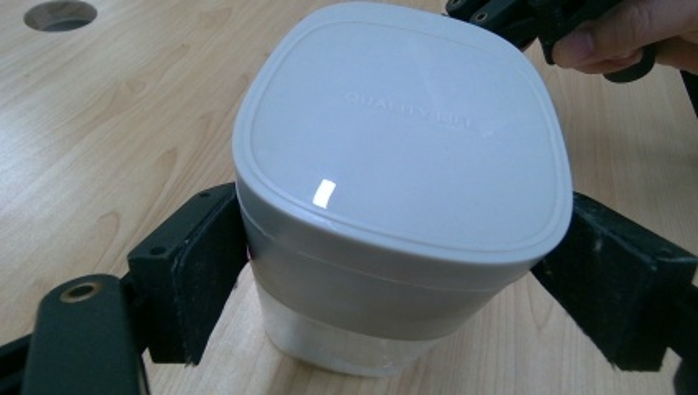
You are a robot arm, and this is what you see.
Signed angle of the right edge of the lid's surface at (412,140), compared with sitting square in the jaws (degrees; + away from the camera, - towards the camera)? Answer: 6
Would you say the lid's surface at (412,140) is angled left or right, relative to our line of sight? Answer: Right
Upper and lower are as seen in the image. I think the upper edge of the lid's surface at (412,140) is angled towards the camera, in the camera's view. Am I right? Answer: No
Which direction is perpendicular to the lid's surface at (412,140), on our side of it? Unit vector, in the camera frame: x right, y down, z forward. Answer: [0.10, -0.49, -0.87]
